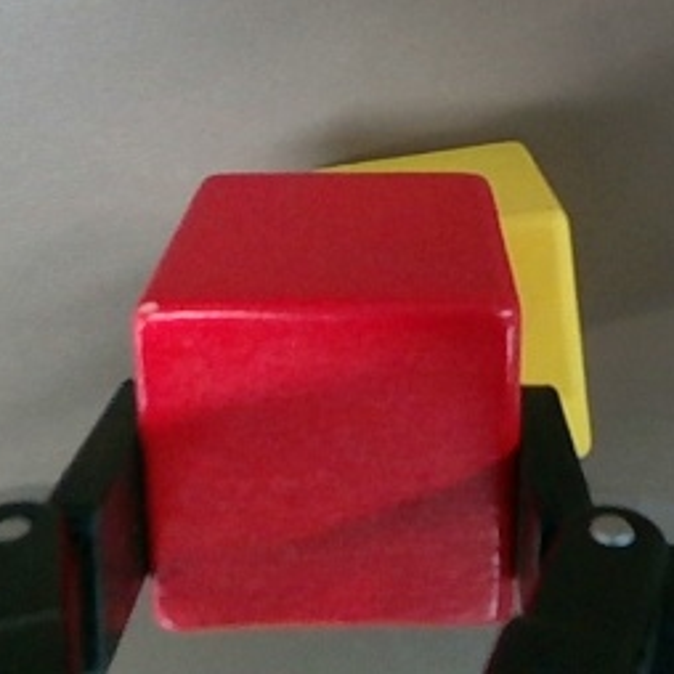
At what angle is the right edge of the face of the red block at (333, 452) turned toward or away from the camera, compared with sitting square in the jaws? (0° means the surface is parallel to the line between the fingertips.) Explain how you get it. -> Normal (right, down, forward): x=-0.06, y=0.45, z=-0.89
Line between the fingertips: x=1.00, y=-0.01, z=-0.07
Result: 0°
